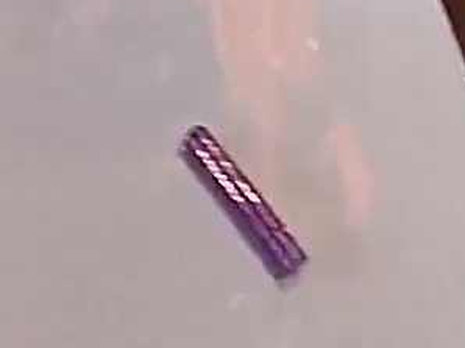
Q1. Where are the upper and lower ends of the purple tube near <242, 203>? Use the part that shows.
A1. <185, 132> and <298, 276>

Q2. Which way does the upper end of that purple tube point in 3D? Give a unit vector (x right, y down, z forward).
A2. (-0.63, -0.72, 0.30)

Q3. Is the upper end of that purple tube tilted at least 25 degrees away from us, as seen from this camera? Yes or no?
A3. no

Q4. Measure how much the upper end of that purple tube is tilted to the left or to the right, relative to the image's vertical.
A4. 38 degrees to the left

